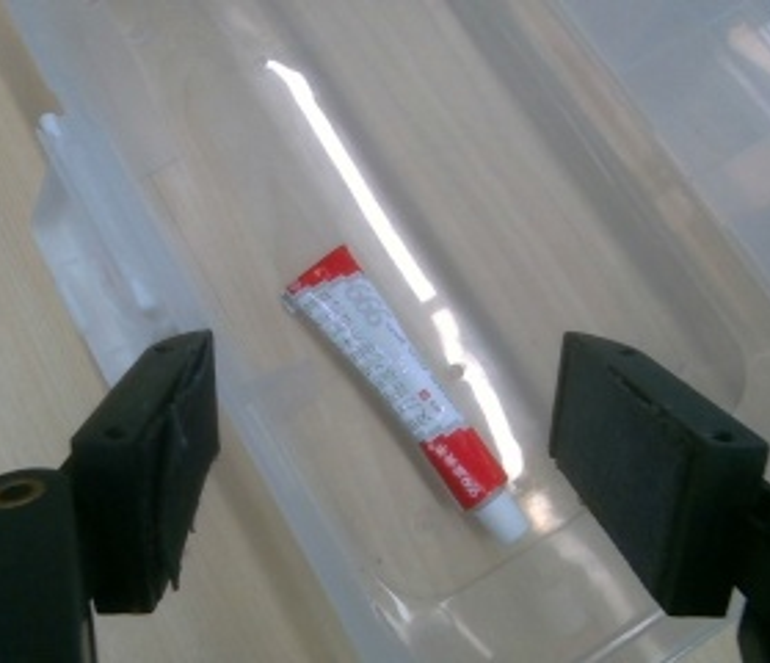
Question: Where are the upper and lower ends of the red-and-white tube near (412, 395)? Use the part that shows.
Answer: (311, 267) and (523, 535)

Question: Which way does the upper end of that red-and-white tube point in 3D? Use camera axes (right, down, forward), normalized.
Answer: [-0.61, -0.77, 0.18]

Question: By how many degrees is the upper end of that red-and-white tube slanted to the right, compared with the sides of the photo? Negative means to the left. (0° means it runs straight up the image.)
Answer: -38

